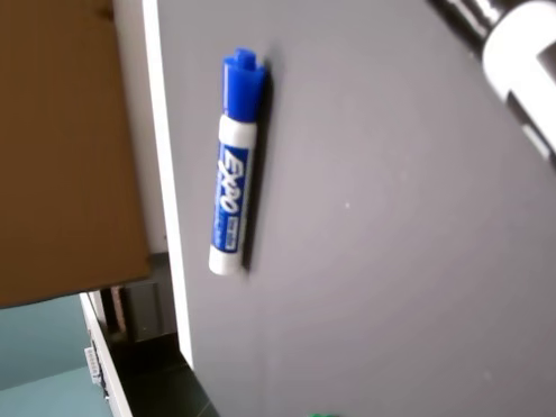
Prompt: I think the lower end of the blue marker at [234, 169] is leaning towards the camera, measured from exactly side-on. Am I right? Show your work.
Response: Ends: lower [224, 275]; upper [246, 50]
Axis, upper to lower (right, down, forward): [-0.17, 0.79, 0.59]
Result: nope

